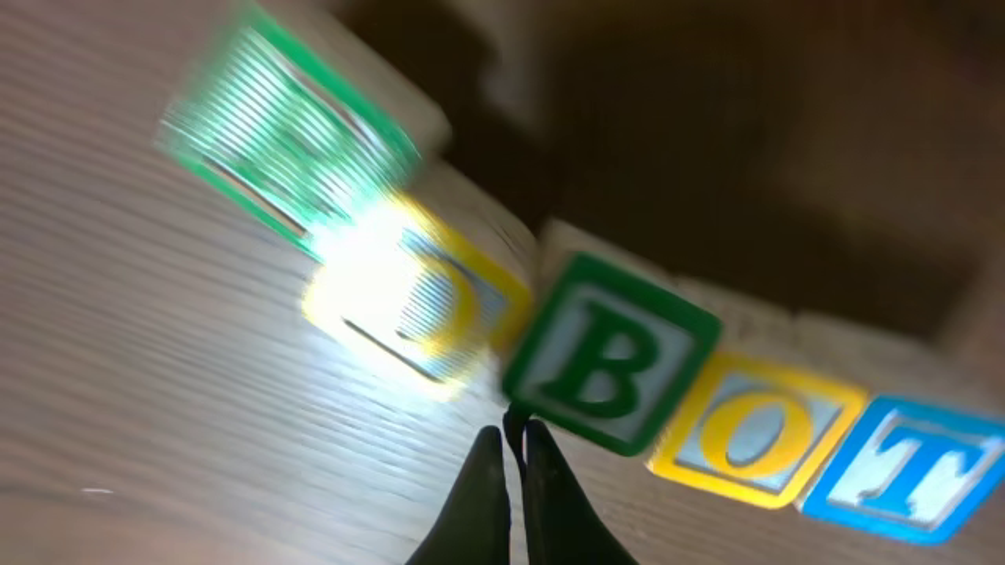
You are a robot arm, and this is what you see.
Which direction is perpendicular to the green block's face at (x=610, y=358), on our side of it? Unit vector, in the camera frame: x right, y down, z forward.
[0.01, 0.27, -0.96]

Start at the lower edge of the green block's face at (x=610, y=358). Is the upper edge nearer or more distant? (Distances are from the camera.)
Nearer

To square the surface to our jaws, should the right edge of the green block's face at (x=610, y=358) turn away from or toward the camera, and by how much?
0 degrees

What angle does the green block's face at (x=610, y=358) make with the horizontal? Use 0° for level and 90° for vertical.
8 degrees

